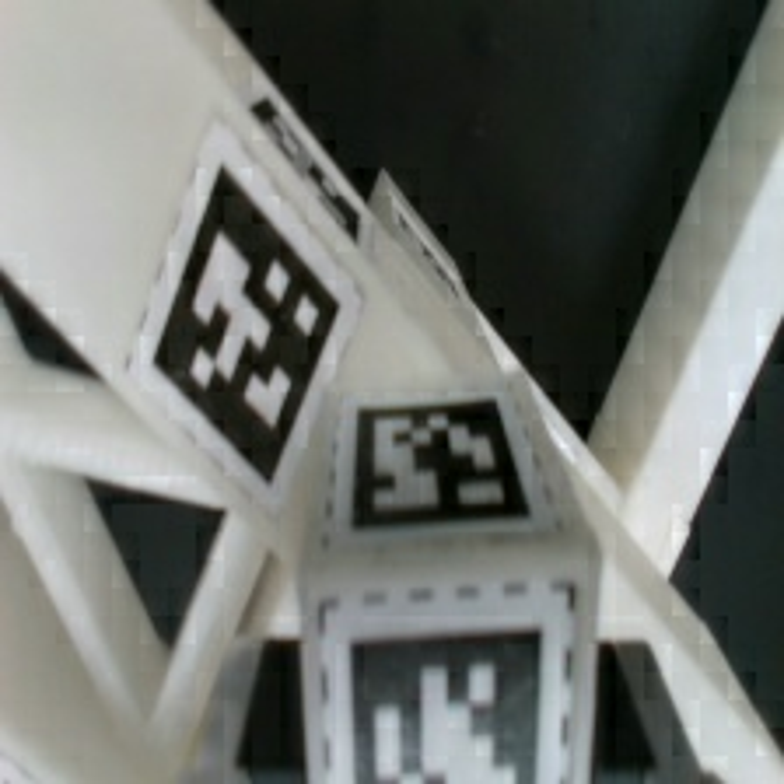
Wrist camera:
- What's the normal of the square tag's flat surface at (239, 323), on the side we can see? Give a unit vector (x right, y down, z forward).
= (0.03, 0.32, -0.95)
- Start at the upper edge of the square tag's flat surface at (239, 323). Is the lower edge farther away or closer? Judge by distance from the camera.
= farther away
